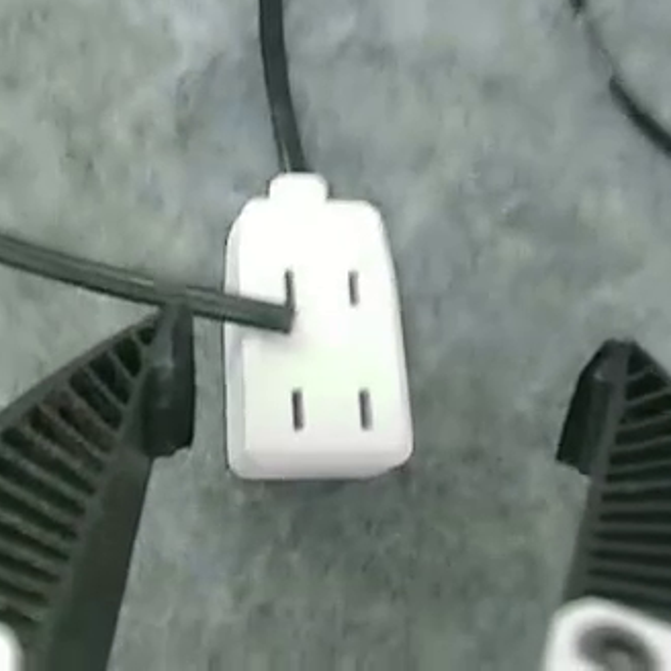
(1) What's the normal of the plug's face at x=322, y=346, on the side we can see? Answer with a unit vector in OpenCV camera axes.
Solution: [0.19, -0.22, -0.96]
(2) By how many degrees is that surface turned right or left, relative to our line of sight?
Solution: Right by 10°.
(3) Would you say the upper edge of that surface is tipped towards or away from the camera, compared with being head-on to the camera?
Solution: Away from the camera.
